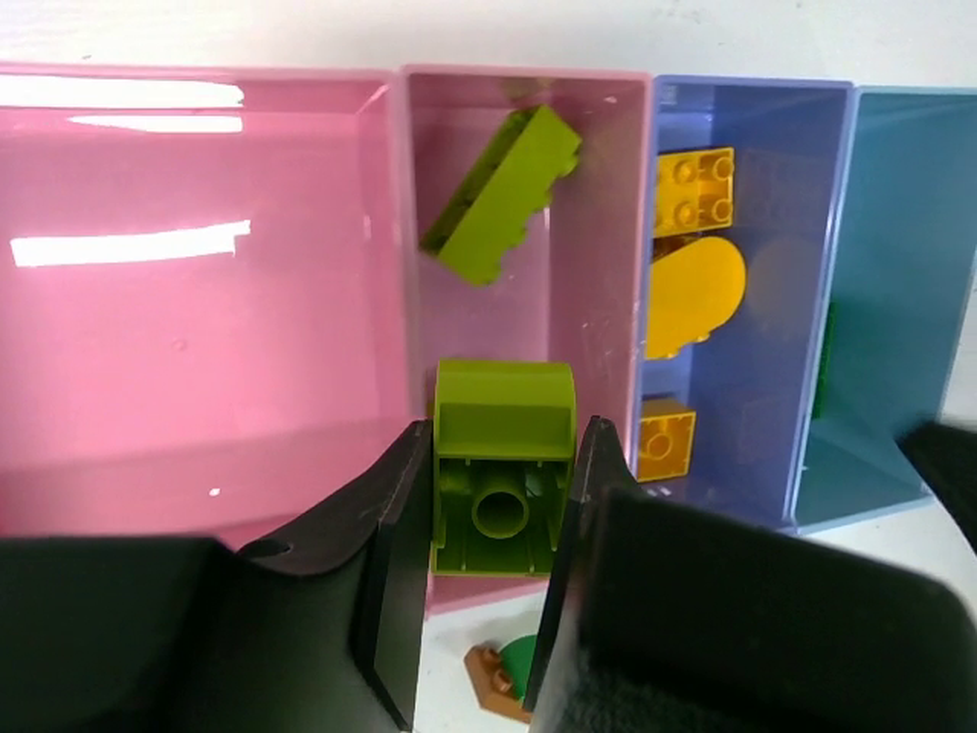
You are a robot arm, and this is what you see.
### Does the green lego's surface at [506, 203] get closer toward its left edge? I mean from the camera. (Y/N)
Y

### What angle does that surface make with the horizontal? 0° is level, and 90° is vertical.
1 degree

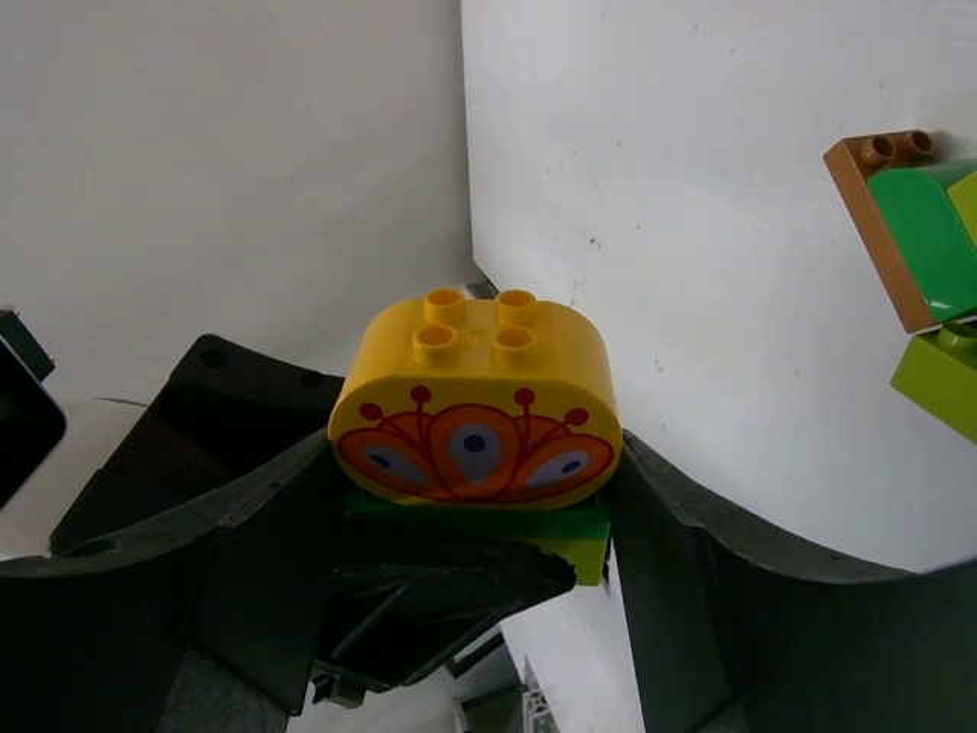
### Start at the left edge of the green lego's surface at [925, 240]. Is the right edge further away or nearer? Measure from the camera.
nearer

